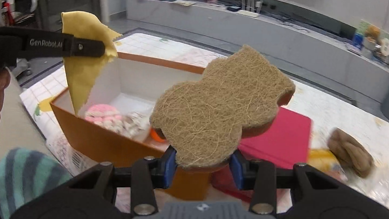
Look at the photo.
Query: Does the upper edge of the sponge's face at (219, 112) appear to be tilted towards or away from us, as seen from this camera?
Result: away
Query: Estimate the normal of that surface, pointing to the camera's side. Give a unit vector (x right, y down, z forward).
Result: (-0.13, -0.49, -0.86)
